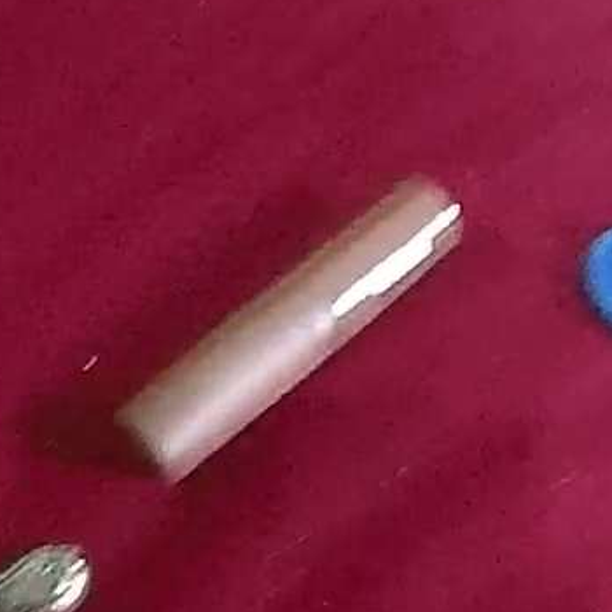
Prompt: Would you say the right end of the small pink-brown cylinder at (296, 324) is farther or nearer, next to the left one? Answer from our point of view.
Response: Farther

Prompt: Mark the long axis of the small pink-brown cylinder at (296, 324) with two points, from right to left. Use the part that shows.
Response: (448, 195) and (143, 452)

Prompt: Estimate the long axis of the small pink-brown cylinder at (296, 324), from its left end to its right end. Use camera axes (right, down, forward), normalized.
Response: (0.71, -0.59, 0.38)

